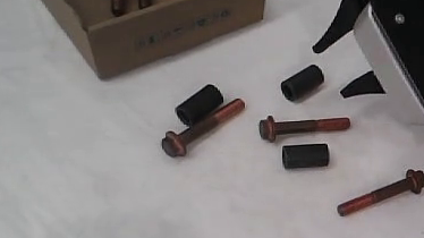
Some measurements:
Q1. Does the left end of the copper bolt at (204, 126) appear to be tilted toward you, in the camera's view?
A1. Yes.

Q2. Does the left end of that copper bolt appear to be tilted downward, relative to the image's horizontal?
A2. Yes.

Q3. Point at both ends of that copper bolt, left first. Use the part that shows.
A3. (164, 151) and (243, 102)

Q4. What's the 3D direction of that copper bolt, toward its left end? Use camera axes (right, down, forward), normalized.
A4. x=-0.73, y=0.48, z=-0.48

